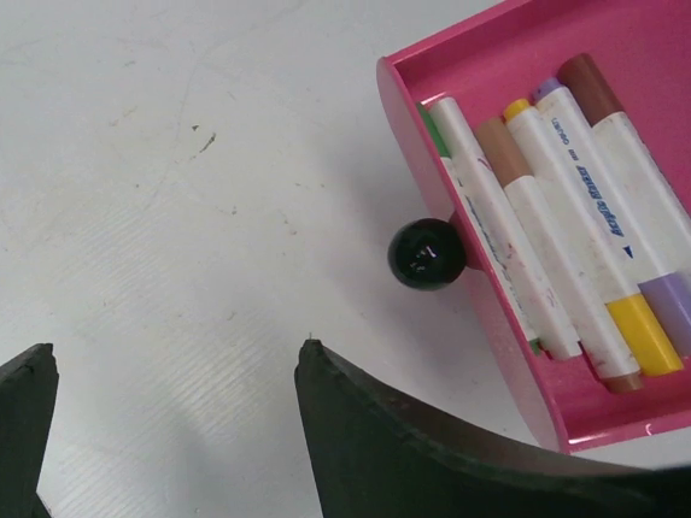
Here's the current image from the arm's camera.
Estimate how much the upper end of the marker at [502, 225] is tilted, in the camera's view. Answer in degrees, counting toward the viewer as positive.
-12
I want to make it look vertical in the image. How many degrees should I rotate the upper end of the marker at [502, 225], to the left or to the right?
turn it 27° right
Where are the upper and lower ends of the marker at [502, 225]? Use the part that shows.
[439, 100] and [569, 357]
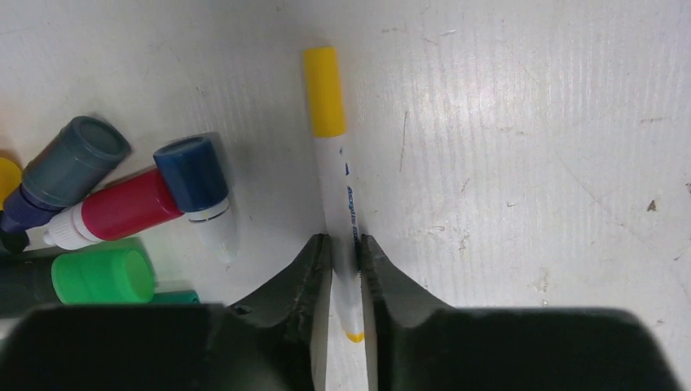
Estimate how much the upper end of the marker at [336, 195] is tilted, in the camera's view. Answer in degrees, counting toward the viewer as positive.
21
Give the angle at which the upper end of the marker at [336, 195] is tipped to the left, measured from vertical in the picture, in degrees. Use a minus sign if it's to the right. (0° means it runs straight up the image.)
7
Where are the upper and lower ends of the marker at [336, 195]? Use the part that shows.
[319, 47] and [354, 342]
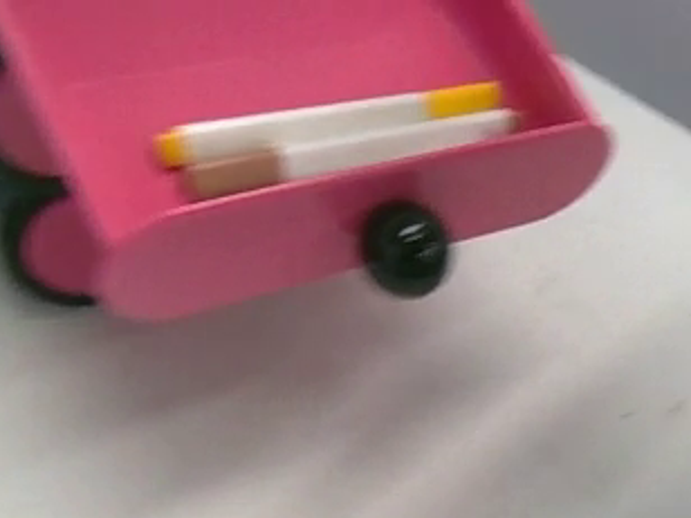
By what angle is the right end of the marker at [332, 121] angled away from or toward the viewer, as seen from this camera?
22° away
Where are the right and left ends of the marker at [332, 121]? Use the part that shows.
[501, 95] and [154, 149]
